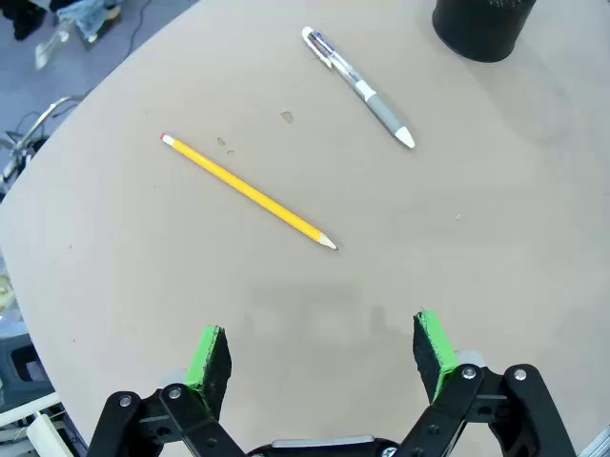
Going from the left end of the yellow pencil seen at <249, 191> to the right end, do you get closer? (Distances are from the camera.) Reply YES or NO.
YES

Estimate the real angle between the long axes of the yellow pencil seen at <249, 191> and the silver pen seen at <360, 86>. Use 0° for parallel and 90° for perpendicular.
21 degrees

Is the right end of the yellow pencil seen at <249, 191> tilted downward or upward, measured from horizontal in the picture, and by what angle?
33 degrees down

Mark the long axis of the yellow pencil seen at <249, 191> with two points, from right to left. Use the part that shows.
<337, 248> and <161, 135>

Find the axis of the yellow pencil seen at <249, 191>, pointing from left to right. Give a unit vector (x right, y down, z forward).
x=0.82, y=0.53, z=-0.21

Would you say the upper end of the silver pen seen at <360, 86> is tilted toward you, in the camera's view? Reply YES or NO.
NO

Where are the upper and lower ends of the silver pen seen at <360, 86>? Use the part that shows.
<303, 29> and <413, 147>

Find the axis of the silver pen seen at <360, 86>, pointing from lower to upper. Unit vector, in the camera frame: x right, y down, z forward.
x=-0.57, y=-0.80, z=0.19

